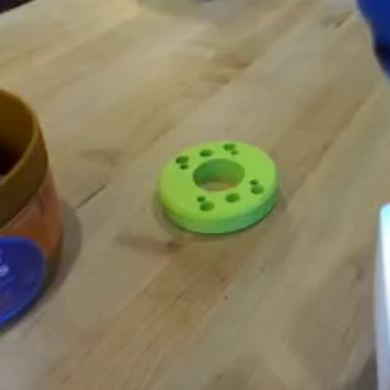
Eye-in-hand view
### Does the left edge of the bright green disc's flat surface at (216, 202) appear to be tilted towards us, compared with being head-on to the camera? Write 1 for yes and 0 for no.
0

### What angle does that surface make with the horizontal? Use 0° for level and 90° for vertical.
1 deg

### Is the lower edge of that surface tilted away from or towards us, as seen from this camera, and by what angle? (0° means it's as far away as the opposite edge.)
46 deg towards us

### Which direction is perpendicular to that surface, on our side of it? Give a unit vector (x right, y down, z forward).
(-0.13, -0.72, -0.68)

